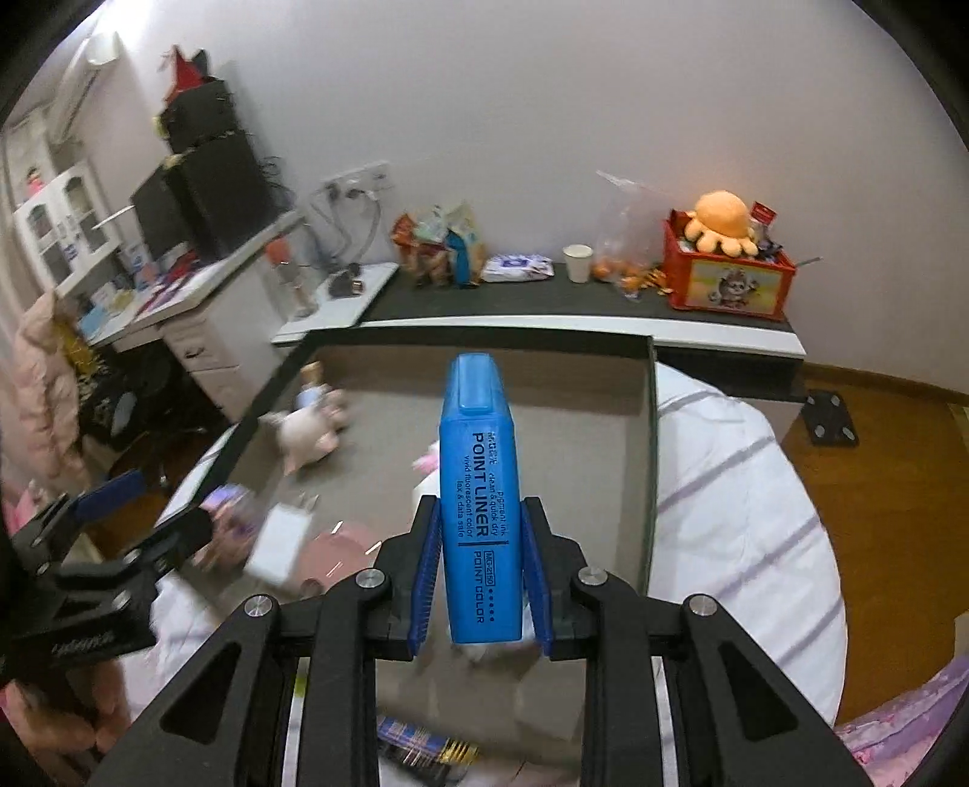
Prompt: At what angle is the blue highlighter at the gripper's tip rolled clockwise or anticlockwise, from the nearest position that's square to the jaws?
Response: 5 deg anticlockwise

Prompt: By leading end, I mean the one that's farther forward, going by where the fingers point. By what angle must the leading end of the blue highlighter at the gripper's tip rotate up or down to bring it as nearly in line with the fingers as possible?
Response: turn it 47 deg down

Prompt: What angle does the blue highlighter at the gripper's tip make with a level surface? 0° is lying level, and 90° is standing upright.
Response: 13 deg

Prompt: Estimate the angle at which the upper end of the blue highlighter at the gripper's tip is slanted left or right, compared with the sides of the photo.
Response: 4 deg left

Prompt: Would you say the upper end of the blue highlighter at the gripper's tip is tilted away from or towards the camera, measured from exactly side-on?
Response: away from the camera

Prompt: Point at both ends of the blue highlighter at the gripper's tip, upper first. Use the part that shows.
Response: 470,353 and 491,642

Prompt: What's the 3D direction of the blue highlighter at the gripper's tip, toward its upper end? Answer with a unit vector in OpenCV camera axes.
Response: [-0.07, -0.86, 0.51]

